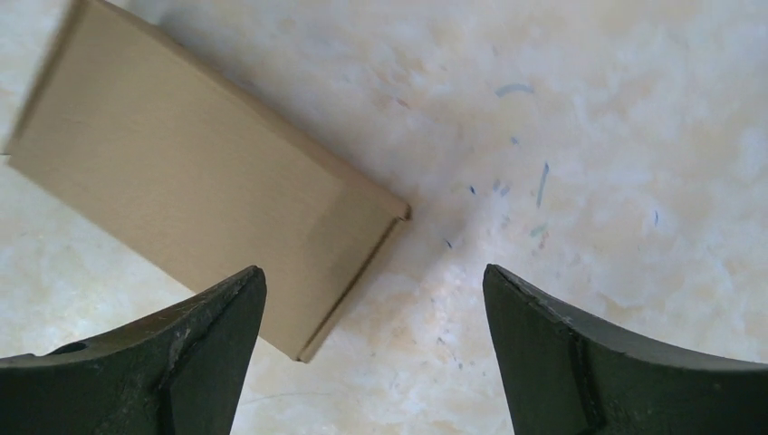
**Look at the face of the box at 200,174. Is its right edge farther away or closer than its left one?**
closer

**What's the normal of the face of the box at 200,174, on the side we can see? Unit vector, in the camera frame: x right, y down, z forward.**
[-0.10, 0.16, -0.98]

